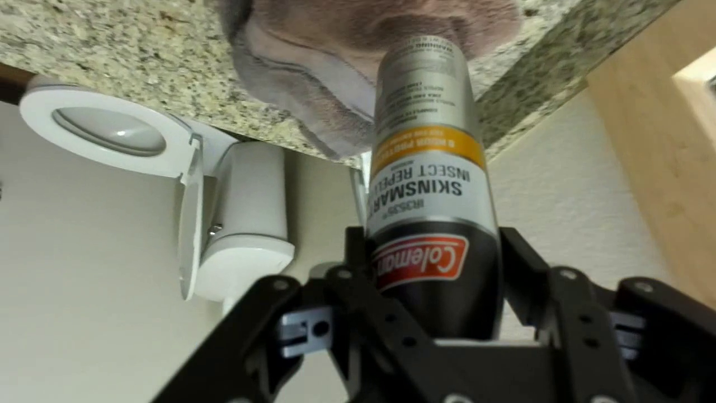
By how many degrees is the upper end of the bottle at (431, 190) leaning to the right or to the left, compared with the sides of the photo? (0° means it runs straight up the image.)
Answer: to the left by 4 degrees
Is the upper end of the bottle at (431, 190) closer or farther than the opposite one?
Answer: farther
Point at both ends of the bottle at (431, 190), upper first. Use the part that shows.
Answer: (419, 36) and (442, 341)
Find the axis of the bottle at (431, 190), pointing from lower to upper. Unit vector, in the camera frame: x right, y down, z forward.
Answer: (0.04, -0.82, 0.57)
